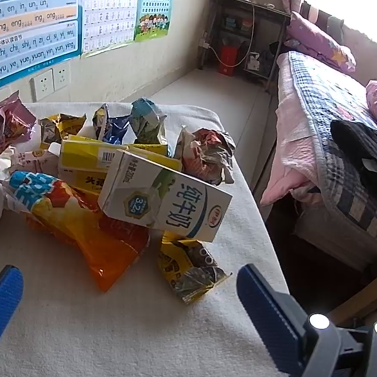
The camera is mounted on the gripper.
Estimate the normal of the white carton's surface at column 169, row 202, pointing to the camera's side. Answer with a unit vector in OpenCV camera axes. [0.48, 0.25, -0.84]
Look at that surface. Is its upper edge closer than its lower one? yes
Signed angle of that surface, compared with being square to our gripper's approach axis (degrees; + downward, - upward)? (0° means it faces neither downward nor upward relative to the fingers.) 1
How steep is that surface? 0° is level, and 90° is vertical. 60 degrees
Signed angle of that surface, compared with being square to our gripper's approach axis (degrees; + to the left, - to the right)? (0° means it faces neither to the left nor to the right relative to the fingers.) -16
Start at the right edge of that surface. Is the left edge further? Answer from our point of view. no
